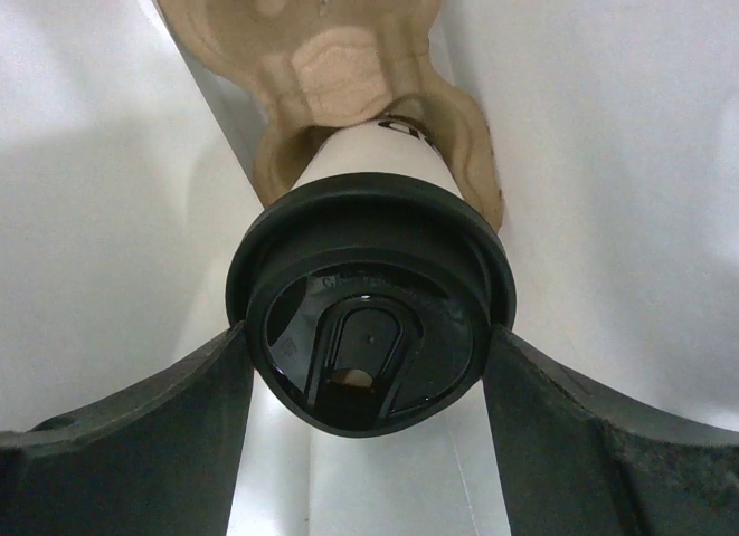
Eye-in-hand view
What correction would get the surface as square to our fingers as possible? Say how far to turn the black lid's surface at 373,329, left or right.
Turn it right by 1°.

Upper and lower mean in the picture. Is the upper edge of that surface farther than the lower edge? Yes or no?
No.

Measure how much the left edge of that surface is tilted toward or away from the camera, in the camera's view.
Away by 1°.

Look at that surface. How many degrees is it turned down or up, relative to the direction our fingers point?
Up by 20°.

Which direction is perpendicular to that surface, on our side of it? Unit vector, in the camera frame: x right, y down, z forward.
x=-0.02, y=0.50, z=-0.87

